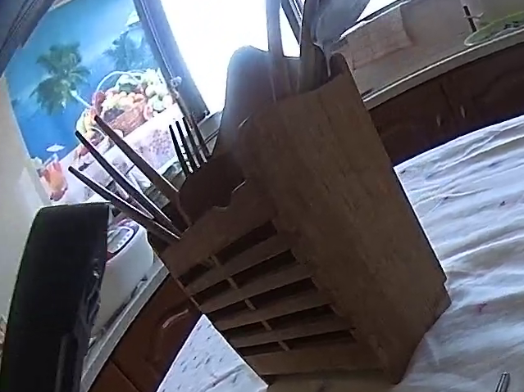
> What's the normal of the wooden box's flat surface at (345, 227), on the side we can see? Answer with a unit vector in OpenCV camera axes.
[0.42, -0.19, -0.89]
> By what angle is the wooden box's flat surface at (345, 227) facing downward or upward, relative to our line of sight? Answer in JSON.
{"direction": "up", "degrees": 9}
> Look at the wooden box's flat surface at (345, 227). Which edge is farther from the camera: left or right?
The right edge.
